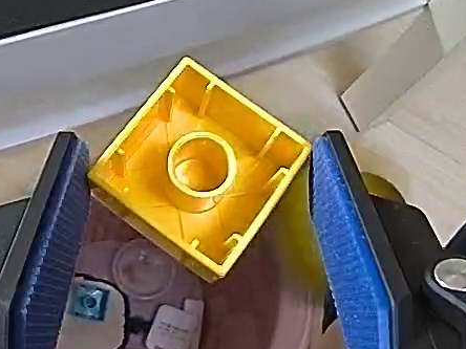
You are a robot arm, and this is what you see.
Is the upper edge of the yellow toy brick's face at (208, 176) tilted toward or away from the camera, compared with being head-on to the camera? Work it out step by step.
Normal (right, down, forward): [0.18, -0.25, -0.95]
Result: Away
